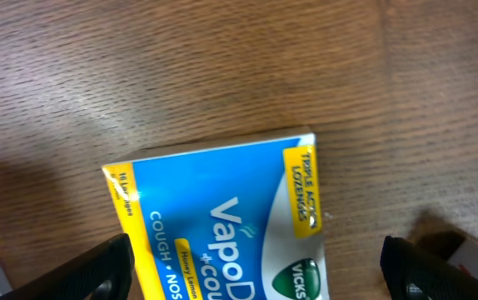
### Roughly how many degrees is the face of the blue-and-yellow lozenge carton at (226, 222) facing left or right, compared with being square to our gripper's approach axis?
left by 3°

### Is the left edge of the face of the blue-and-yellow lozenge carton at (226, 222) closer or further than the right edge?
further

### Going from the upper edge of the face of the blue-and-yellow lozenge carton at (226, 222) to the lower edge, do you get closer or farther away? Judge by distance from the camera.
farther away

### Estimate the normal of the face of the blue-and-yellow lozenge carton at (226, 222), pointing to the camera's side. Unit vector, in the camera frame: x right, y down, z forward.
(-0.15, 0.18, -0.97)

